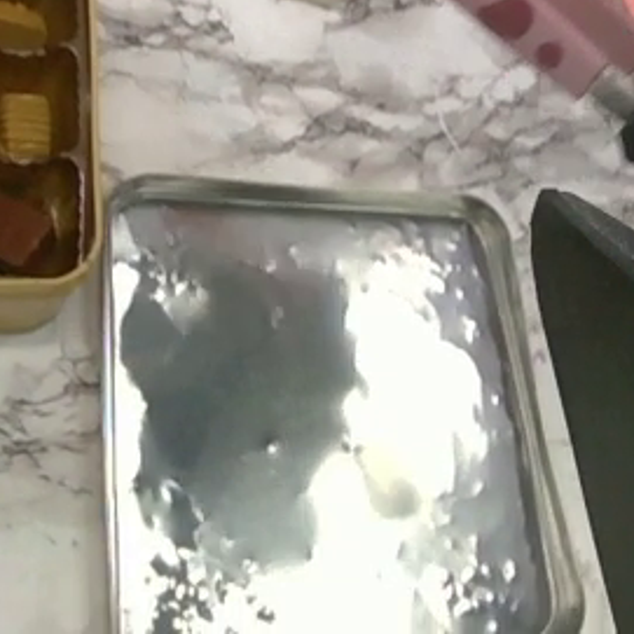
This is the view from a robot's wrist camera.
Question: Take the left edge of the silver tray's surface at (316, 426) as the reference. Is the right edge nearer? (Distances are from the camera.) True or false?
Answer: False

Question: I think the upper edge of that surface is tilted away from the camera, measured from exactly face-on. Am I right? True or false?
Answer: True

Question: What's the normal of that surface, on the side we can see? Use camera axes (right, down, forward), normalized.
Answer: [0.41, -0.27, -0.87]

